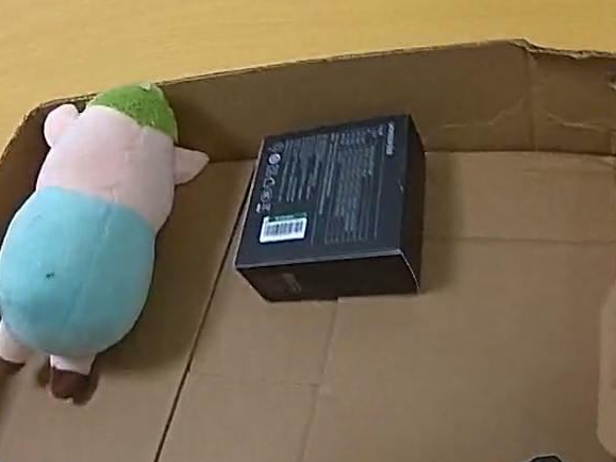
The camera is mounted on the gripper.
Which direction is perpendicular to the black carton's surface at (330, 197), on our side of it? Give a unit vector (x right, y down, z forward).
x=-0.38, y=-0.51, z=-0.77
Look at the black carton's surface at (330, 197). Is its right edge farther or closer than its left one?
Closer
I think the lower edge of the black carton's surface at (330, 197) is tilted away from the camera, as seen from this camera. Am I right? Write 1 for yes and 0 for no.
0
